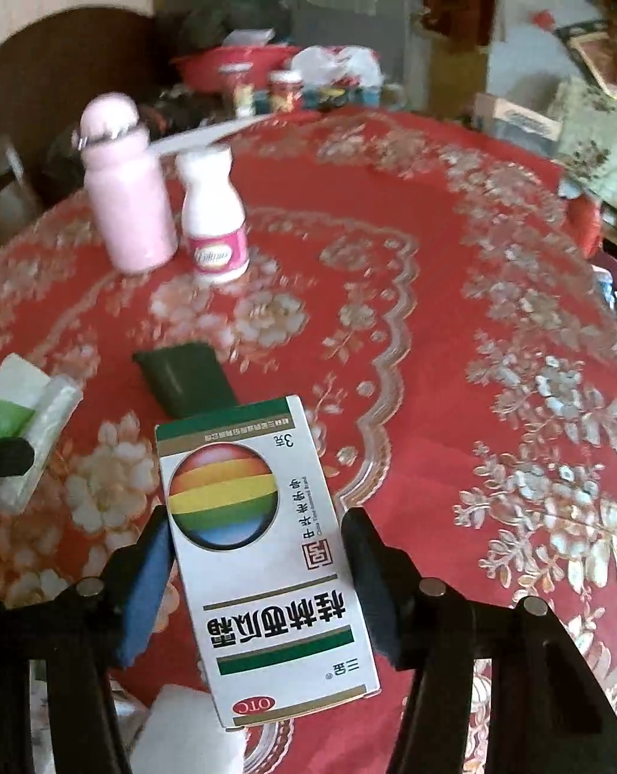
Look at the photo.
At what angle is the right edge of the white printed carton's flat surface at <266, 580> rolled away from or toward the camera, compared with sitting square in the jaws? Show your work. Normal (right, down, forward): x=0.10, y=-0.42, z=-0.90
Line between the fingertips: x=0.99, y=0.01, z=0.15
Result: 2° toward
